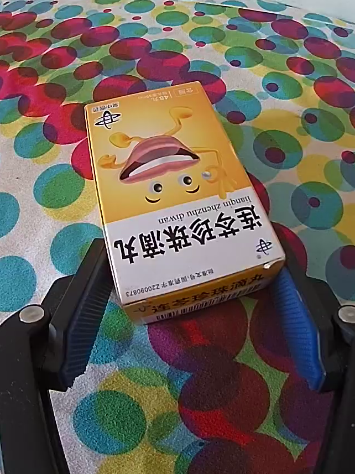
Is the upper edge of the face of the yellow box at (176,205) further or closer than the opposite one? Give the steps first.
Normal (right, down, forward): [-0.03, -0.42, -0.91]
Result: Further
